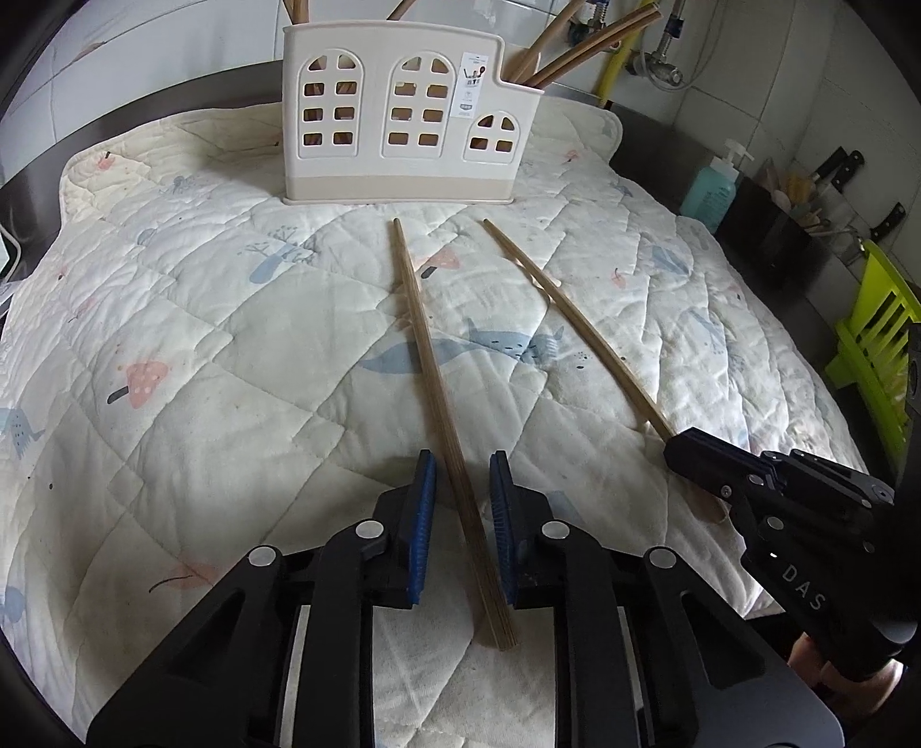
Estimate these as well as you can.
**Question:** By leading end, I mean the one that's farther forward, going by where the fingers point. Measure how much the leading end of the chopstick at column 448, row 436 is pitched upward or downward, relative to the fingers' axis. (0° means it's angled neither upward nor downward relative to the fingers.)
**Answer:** 40 degrees up

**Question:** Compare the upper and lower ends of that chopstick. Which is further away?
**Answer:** Upper

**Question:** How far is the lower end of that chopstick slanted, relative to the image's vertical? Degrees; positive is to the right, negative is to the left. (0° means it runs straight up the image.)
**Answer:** 15

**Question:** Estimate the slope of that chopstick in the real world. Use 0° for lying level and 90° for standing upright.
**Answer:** 1 degree

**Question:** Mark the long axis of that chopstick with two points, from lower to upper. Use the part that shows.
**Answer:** column 508, row 649 and column 395, row 218

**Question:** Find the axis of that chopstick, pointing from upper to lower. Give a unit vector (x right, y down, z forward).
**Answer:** x=0.24, y=0.80, z=-0.55

